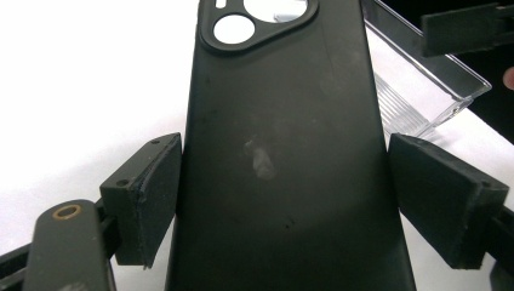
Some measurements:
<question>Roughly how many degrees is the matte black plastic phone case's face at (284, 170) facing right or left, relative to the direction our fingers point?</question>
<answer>Left by 4°</answer>
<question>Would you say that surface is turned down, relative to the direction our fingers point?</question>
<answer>No</answer>
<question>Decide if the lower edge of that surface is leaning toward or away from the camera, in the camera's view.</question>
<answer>Toward</answer>
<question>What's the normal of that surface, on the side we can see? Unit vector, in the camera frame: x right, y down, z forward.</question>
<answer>[-0.05, -0.31, -0.95]</answer>
